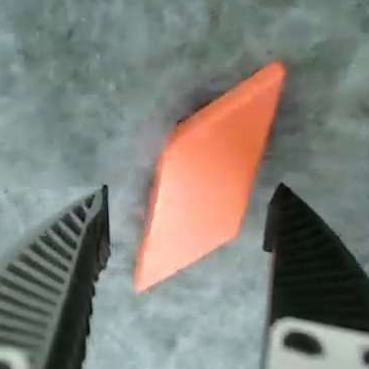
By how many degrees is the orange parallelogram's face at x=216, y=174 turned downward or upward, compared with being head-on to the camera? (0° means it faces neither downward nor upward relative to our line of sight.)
27° down
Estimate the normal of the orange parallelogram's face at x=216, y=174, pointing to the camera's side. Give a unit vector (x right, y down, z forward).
[0.07, 0.47, -0.88]
